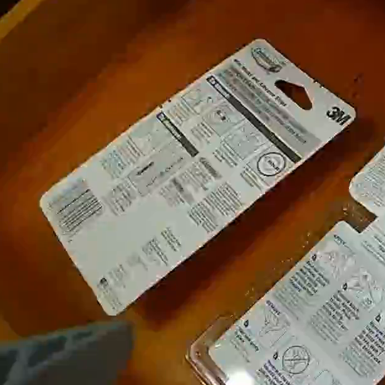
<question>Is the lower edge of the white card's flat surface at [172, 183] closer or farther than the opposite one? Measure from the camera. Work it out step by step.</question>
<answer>Normal (right, down, forward): (-0.35, -0.50, -0.79)
Result: closer</answer>
